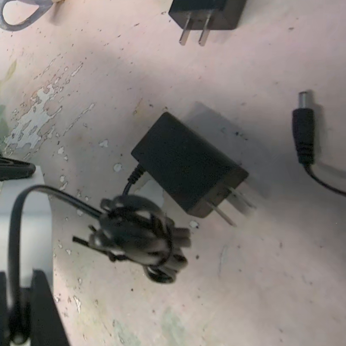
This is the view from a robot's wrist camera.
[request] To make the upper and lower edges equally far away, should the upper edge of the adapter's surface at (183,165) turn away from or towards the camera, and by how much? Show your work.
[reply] Normal (right, down, forward): (-0.41, -0.19, -0.89)
Result: turn it 13° towards the camera
